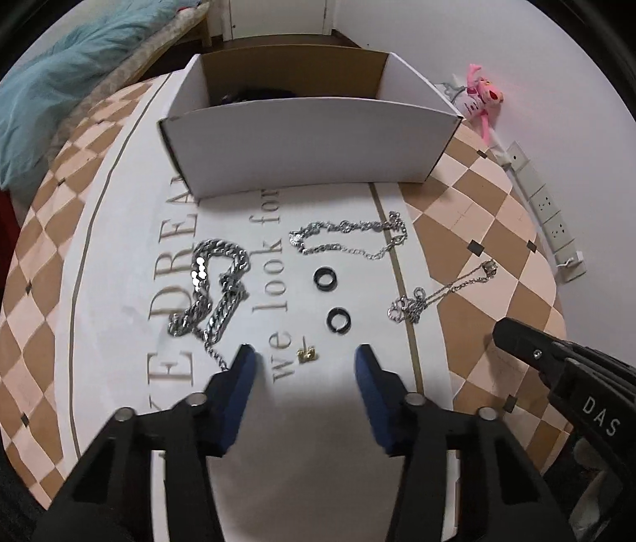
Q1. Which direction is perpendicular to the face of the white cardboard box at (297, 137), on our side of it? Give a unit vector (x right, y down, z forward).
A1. [0.18, 0.92, -0.35]

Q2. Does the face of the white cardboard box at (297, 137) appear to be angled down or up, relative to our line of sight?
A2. Down.

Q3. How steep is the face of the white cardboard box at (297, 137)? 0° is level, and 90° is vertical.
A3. 89°.

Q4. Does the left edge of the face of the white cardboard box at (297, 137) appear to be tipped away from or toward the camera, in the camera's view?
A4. Toward.

